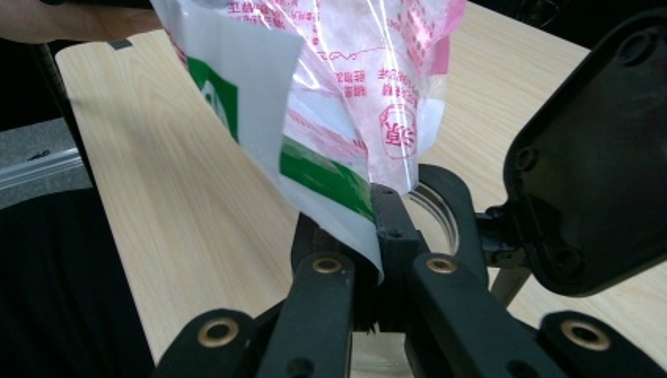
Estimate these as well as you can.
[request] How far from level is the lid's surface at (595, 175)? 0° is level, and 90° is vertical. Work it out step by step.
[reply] Normal (right, down, forward): [-0.95, -0.28, -0.12]
Up: [0.05, -0.68, -0.73]
Result: 77 degrees
